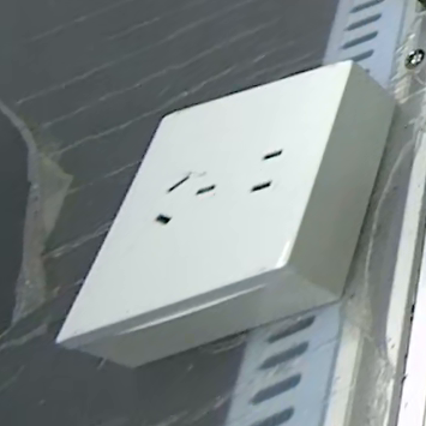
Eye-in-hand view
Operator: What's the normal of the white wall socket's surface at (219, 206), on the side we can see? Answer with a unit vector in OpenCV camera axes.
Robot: x=-0.60, y=-0.44, z=-0.67
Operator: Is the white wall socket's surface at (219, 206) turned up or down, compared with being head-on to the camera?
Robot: Up
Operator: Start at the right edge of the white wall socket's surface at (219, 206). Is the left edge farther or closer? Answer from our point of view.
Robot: Farther
